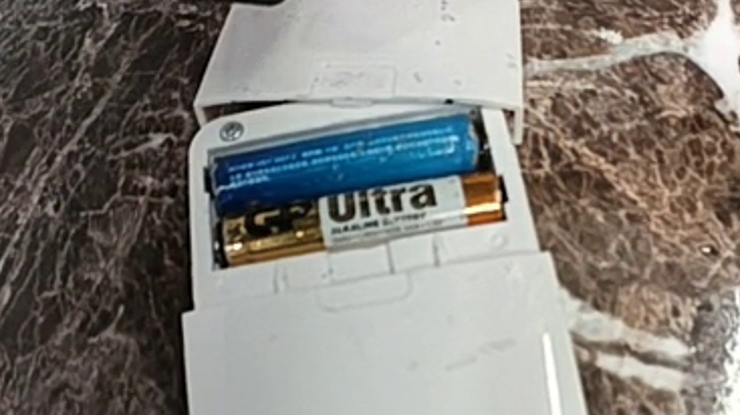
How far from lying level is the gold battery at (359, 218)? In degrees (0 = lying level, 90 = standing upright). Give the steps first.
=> Ends: left (216, 246); right (502, 193)
Axis, right to left (right, down, forward): (-0.98, 0.18, 0.03)
Up: (-0.11, -0.43, -0.90)
Result: 0 deg
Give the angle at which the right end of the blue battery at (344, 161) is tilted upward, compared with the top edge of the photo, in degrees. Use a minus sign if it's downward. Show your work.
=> Ends: right (478, 140); left (211, 187)
Result: 10
